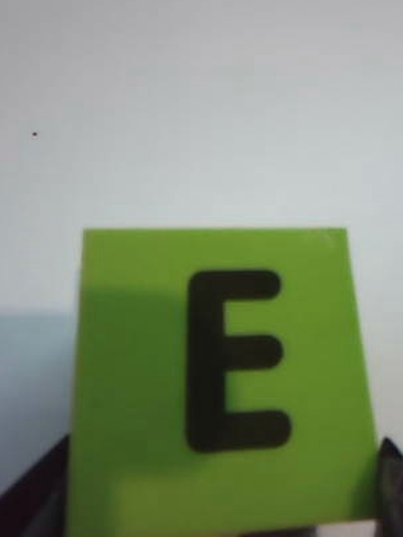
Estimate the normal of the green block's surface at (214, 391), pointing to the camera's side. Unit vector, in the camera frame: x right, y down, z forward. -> (0.06, -0.34, -0.94)
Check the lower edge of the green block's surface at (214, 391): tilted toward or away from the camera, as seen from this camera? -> toward
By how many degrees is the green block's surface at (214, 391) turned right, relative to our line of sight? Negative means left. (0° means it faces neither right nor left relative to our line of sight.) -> 4
